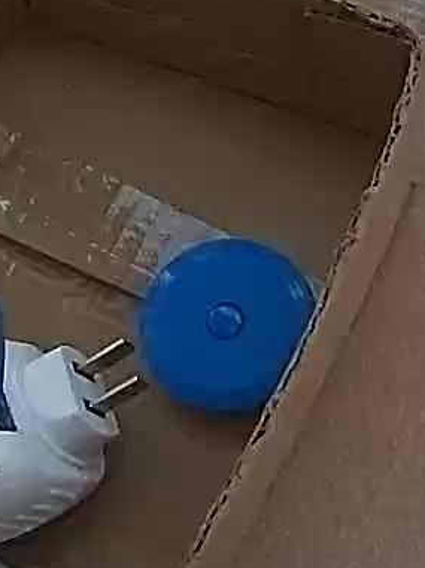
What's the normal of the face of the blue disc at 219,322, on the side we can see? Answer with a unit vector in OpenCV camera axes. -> [-0.21, -0.20, -0.96]
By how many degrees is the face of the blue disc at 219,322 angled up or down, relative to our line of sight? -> up by 9°
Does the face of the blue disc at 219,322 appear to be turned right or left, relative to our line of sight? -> left
